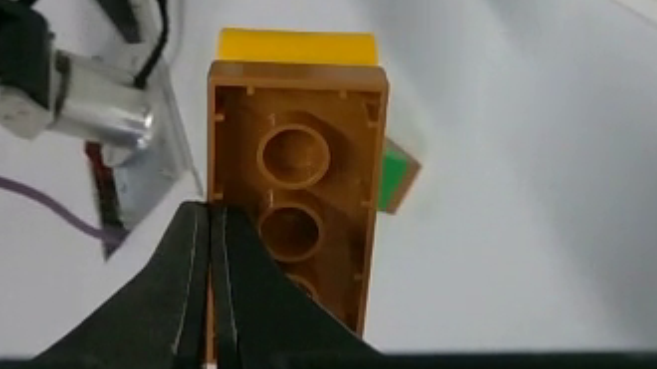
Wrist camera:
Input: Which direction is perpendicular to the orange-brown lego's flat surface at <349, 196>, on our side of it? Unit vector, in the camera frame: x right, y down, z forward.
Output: x=0.02, y=0.40, z=-0.91
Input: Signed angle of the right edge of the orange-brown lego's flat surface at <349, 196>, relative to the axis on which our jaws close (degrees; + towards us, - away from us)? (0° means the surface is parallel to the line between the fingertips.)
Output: 6
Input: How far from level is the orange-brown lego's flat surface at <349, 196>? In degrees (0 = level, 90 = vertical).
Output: 57°
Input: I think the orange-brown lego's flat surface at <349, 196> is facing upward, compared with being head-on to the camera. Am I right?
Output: nope
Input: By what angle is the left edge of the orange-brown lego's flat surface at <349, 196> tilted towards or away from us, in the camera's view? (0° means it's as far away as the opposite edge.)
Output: towards by 3°
